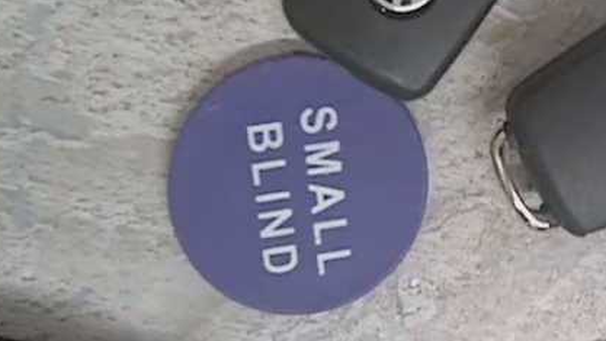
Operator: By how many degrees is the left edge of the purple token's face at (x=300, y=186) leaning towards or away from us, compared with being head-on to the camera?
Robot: towards by 1 deg
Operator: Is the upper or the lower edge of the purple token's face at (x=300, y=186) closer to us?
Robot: upper
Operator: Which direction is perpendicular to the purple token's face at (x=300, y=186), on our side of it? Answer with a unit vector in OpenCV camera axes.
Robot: [0.02, 0.26, -0.96]
